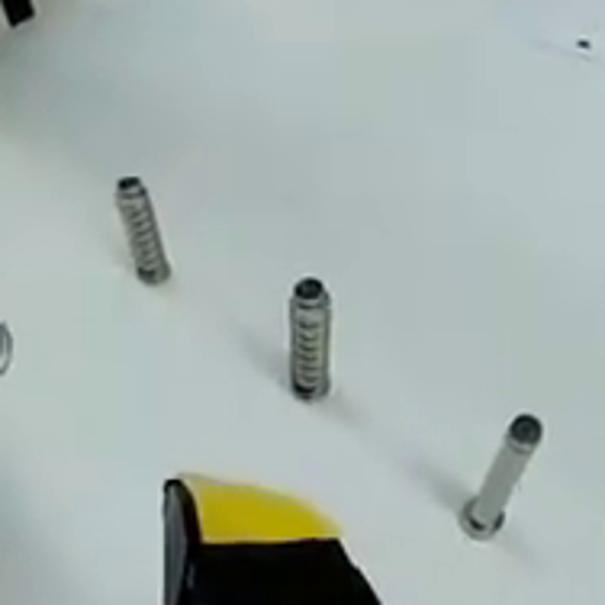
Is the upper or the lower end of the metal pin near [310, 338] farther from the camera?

lower

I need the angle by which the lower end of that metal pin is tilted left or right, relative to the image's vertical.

1° right

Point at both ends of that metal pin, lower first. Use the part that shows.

[310, 397] and [308, 278]

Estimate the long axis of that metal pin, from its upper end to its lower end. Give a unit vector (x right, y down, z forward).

(0.04, 0.67, 0.74)

